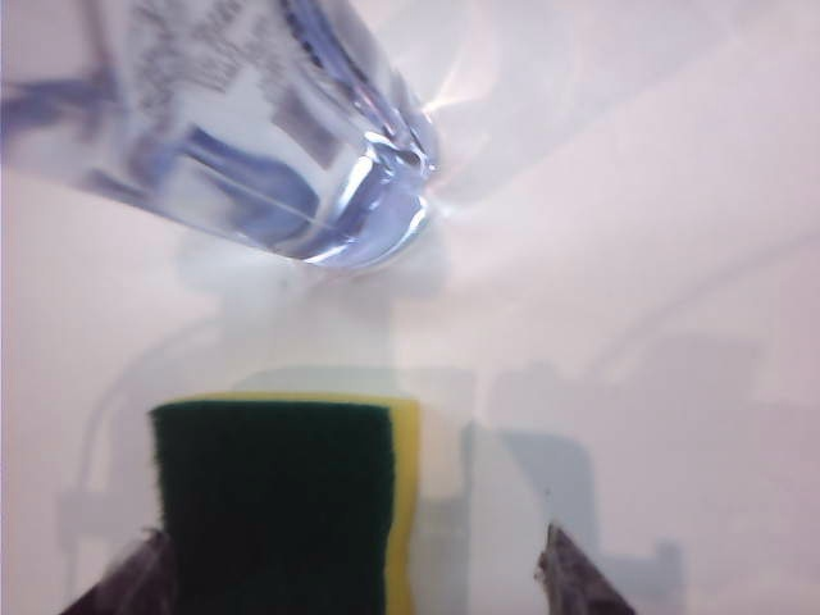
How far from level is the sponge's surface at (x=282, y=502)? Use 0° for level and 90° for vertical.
3 deg
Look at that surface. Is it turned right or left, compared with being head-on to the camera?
Left
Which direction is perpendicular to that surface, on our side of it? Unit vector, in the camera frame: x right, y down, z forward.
[-0.28, -0.01, -0.96]
